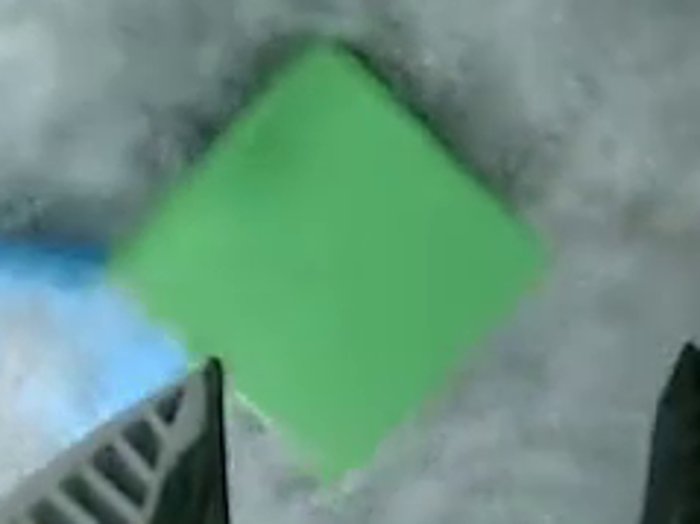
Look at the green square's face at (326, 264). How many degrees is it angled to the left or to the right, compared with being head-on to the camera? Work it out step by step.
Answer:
Normal (right, down, forward): x=0.05, y=0.52, z=-0.85
Result: Right by 2°.
